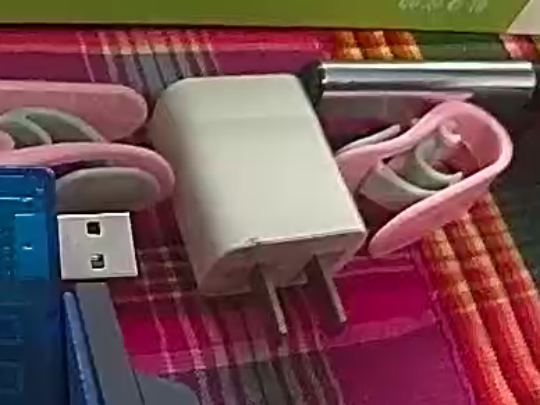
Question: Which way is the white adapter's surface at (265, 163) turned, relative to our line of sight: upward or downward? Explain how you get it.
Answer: Normal (right, down, forward): [0.37, -0.54, -0.76]
Result: up

